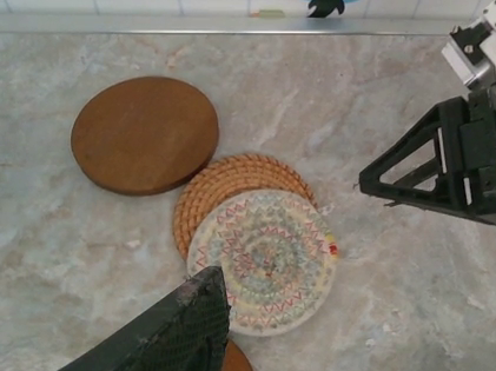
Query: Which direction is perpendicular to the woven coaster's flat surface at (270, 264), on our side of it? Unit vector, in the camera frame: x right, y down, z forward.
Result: x=-0.04, y=-0.47, z=-0.88
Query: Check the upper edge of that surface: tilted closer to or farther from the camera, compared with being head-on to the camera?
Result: farther from the camera
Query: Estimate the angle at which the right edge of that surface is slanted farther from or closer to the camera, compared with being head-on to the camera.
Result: 0°
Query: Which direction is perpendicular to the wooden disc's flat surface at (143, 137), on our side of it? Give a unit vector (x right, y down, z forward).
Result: x=-0.02, y=-0.45, z=-0.89
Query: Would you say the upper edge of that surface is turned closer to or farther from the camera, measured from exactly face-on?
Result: farther from the camera
